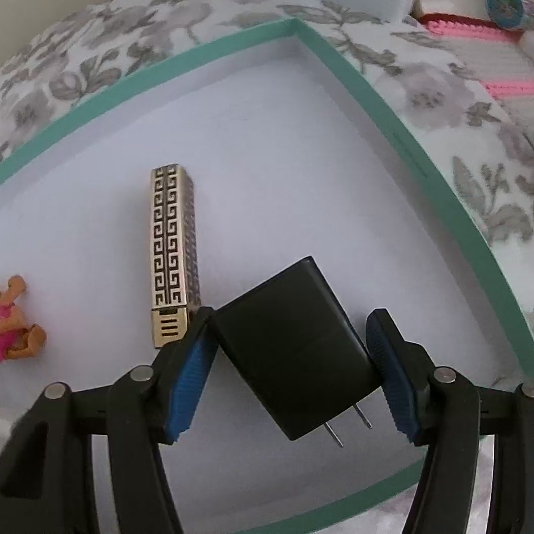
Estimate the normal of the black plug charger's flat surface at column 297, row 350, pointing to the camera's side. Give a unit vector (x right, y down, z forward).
x=-0.11, y=-0.14, z=-0.98
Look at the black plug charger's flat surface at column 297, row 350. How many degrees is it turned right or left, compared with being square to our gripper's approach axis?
left by 3°
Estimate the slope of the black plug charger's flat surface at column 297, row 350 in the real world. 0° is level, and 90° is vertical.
6°
